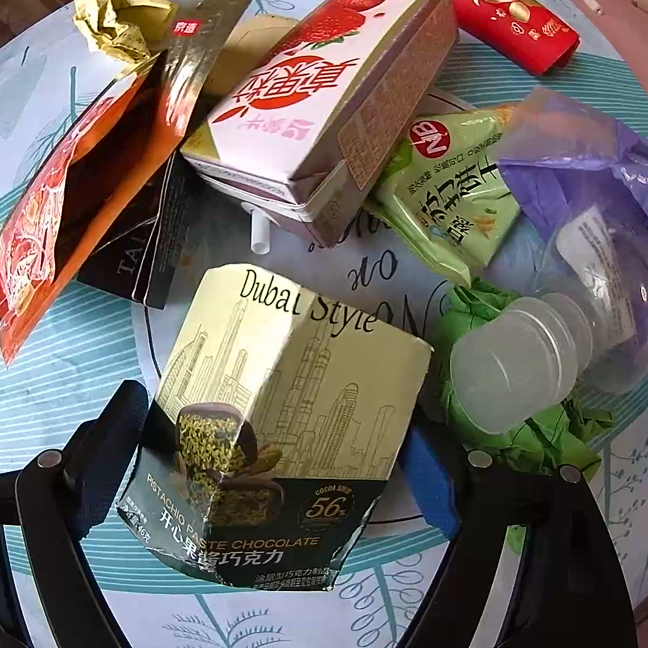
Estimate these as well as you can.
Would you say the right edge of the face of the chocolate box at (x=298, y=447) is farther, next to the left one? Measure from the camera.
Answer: Yes
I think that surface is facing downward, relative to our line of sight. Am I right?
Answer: Yes
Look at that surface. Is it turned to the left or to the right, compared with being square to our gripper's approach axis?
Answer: Right
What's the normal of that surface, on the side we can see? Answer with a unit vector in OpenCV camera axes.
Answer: [0.49, 0.12, -0.86]
